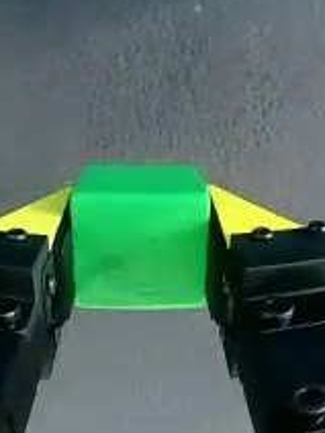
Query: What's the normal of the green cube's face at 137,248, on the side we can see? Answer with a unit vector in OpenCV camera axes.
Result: (0.04, 0.25, -0.97)
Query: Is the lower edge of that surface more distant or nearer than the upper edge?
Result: more distant
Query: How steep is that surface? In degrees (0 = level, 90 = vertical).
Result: 5°
